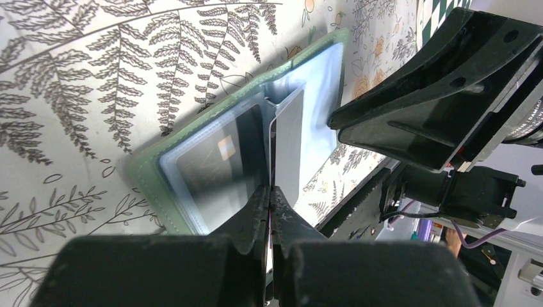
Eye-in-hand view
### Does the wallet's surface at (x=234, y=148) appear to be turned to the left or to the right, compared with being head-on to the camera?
Right

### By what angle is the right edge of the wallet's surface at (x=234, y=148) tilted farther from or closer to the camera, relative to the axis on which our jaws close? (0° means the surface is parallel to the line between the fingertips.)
Farther by 48 deg

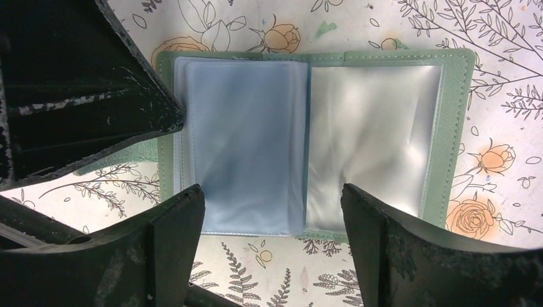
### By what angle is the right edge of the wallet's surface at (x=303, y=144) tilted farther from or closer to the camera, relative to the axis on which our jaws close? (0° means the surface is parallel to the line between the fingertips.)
Farther by 6 deg

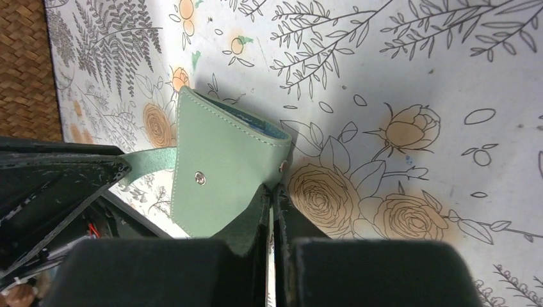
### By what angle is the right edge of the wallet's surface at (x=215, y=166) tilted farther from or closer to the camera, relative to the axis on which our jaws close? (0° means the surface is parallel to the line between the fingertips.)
Closer by 36 deg

